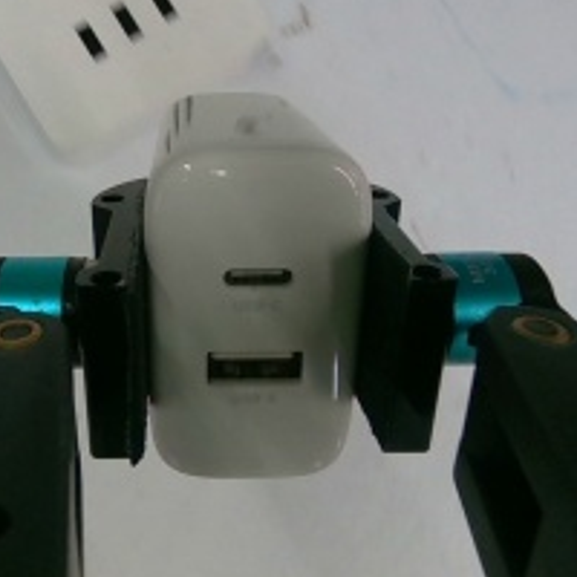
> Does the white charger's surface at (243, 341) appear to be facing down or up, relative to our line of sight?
Down
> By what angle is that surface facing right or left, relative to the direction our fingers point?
Left by 1°
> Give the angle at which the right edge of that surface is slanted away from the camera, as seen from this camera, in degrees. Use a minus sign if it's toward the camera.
6
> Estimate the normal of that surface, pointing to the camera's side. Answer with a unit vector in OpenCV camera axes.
(0.16, 0.36, -0.92)
